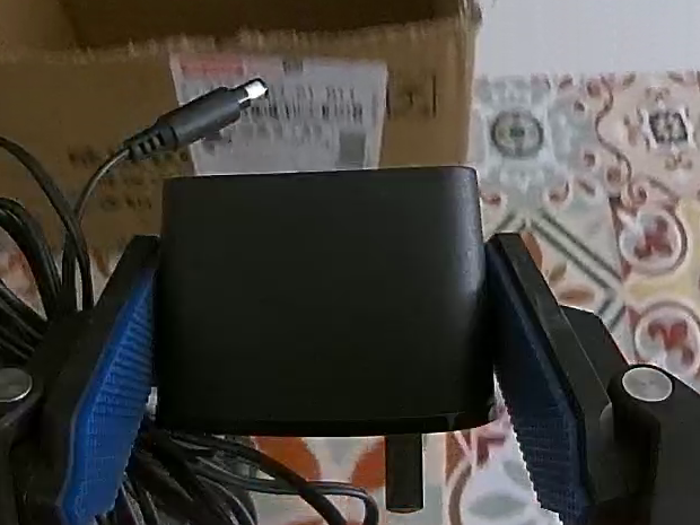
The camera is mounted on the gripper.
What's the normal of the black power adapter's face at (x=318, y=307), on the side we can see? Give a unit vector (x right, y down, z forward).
x=-0.01, y=-0.04, z=-1.00
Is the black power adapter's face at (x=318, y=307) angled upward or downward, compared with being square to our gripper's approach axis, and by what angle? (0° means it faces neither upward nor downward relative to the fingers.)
33 deg upward
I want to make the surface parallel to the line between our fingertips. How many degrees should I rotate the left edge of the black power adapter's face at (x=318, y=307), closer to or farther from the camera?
Turn it 3 deg closer to the camera
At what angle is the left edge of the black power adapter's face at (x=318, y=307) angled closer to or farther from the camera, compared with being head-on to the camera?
3 deg farther from the camera
